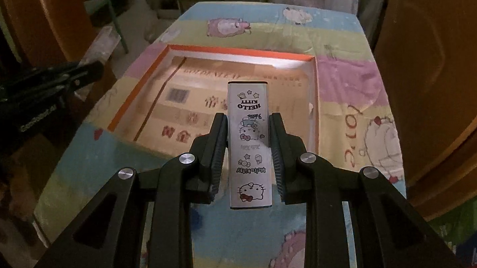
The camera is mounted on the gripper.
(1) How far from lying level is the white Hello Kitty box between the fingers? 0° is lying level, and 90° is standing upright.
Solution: 22 degrees
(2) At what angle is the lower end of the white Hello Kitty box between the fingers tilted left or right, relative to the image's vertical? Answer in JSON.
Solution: {"direction": "right", "degrees": 2}
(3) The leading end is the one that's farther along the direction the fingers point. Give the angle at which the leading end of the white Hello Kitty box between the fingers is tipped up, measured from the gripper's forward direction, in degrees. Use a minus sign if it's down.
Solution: 47
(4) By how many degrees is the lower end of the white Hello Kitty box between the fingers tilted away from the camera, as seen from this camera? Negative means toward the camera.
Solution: -6
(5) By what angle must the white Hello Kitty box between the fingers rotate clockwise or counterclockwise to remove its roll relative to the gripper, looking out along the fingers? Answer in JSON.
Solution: {"turn": "clockwise", "degrees": 2}
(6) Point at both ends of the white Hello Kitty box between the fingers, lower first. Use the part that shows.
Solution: <251, 209> and <247, 80>
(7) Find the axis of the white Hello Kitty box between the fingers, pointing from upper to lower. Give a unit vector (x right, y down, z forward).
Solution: (0.01, 0.99, -0.16)
